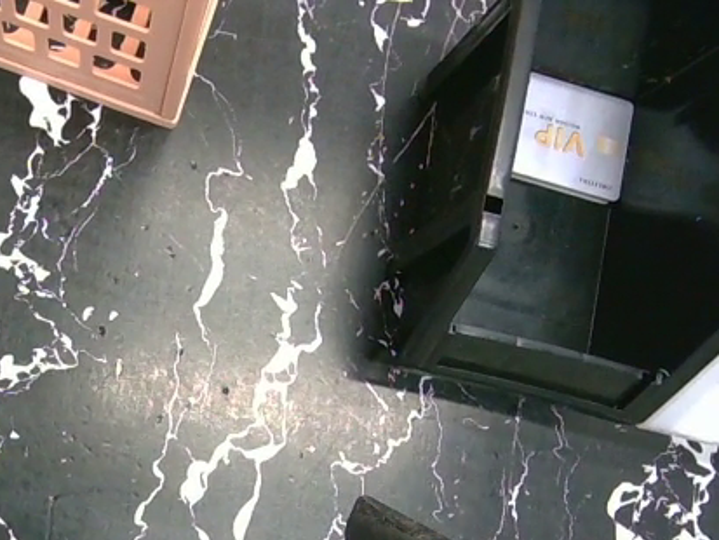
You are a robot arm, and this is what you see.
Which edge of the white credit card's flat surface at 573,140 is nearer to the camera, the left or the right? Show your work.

Normal (right, down, forward): x=0.37, y=-0.23, z=-0.90
Result: the left edge

